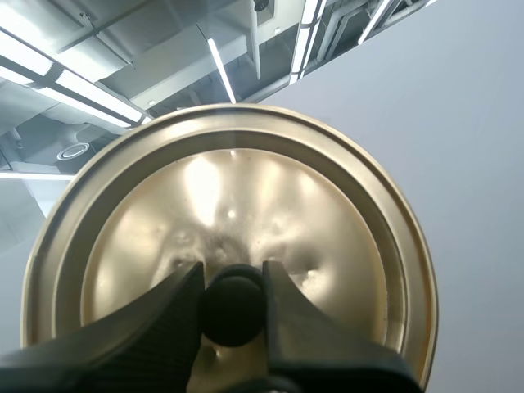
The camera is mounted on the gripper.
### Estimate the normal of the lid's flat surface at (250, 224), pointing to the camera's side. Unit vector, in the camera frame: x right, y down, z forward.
[0.05, -0.15, -0.99]

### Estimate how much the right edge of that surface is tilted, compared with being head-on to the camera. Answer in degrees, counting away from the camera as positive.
1

